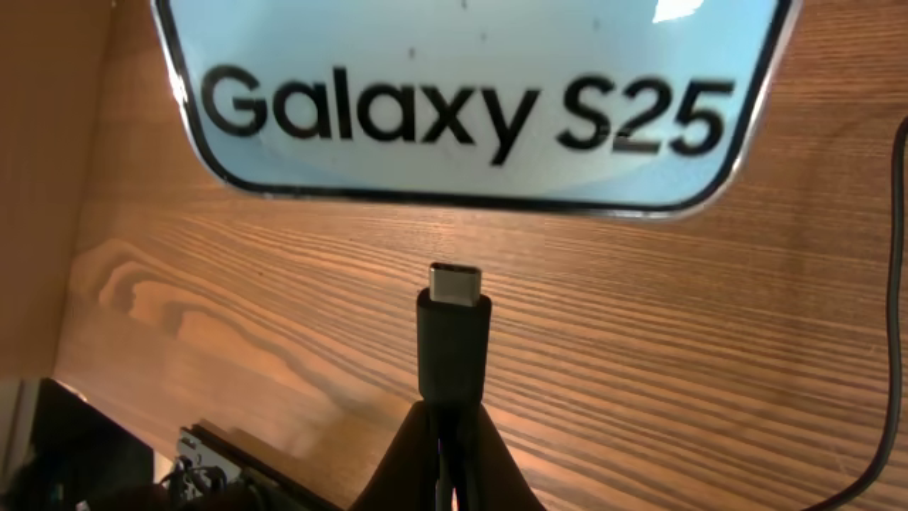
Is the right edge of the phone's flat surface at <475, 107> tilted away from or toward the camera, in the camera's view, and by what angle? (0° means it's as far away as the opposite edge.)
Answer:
toward the camera by 5 degrees
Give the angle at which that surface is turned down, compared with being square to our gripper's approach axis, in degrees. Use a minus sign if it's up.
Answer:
5
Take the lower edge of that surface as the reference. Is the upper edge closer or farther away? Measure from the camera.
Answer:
closer
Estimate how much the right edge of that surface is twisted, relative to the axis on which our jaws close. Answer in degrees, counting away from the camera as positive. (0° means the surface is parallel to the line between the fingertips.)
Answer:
-7
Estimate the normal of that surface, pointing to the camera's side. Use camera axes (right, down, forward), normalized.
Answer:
x=-0.12, y=0.49, z=-0.86
